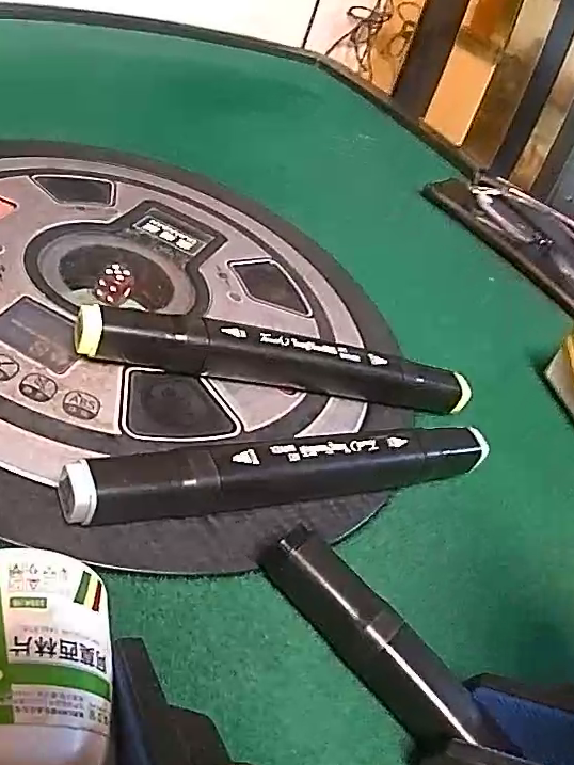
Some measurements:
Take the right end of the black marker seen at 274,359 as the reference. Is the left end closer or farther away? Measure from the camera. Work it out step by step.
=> Ends: left 76,330; right 469,398
Axis, right to left (right, down, forward): (-0.88, -0.13, -0.46)
Result: Closer.
